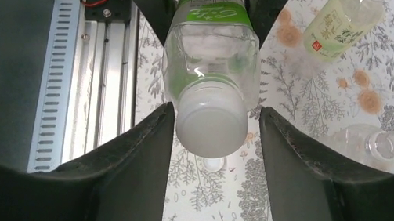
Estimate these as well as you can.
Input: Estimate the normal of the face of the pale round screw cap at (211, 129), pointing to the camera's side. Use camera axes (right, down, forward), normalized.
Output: [0.02, 0.57, -0.82]
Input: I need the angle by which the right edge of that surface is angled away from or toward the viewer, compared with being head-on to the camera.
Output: away from the viewer by 4°
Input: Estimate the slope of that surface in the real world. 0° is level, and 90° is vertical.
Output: 50°
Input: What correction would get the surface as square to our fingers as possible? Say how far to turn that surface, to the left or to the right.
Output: turn it to the left by 6°
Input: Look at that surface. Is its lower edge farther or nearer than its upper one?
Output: farther
